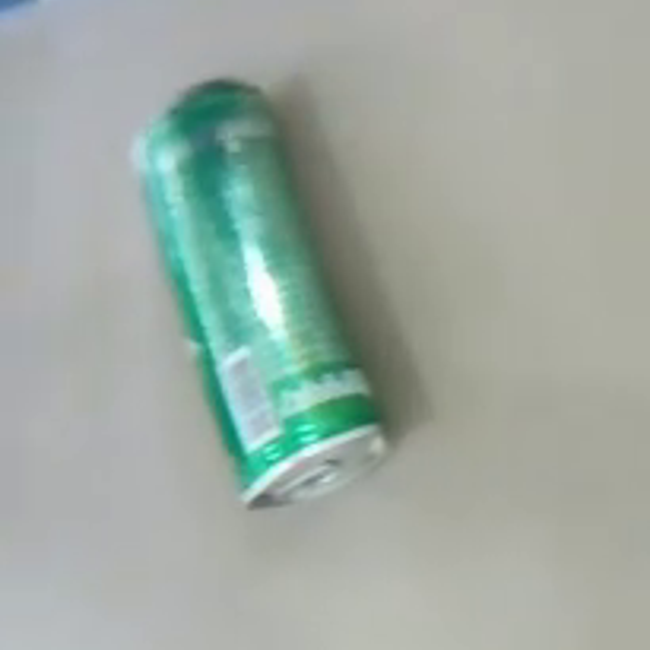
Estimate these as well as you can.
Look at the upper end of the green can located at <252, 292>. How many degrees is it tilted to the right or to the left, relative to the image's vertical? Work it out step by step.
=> Ends: upper <189, 91>; lower <329, 488>
Result: 19 degrees to the left.
